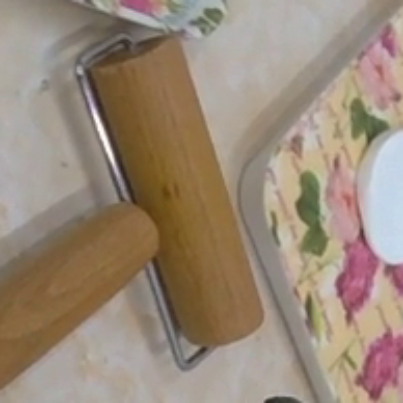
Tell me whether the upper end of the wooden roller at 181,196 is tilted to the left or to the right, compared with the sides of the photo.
To the left.

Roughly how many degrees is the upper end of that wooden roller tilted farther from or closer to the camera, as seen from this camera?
17° closer to the camera.

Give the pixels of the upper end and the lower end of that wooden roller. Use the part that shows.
135,46 and 226,343

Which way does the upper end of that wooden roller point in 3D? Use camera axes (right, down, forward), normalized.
x=-0.27, y=-0.91, z=-0.30

